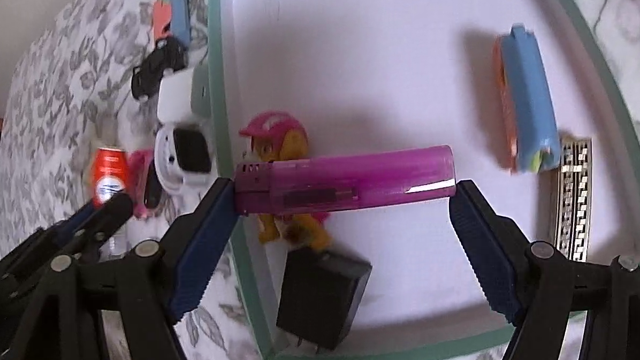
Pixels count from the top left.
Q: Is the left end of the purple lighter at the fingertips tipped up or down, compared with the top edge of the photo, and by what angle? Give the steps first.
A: Ends: left x=234, y=189; right x=455, y=172
Result: 5° down
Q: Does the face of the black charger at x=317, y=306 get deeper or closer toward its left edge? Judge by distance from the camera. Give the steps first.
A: Normal (right, down, forward): [-0.44, 0.00, -0.90]
Result: deeper
